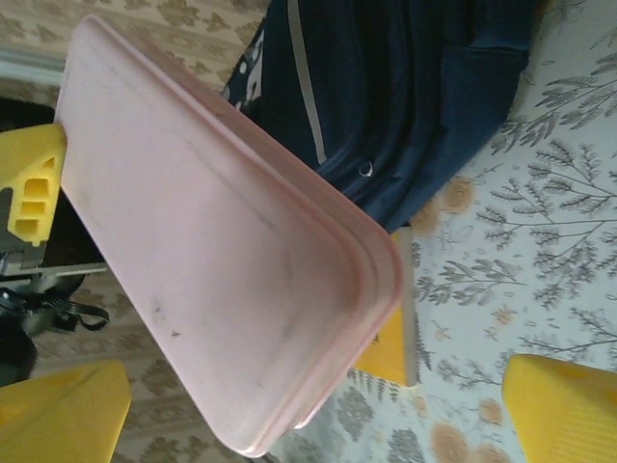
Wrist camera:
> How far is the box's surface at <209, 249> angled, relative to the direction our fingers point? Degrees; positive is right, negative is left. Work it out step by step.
Normal (right, down, forward): [-0.61, 0.05, -0.79]
Fingers: [0.00, -0.42, 0.91]
Result: -39
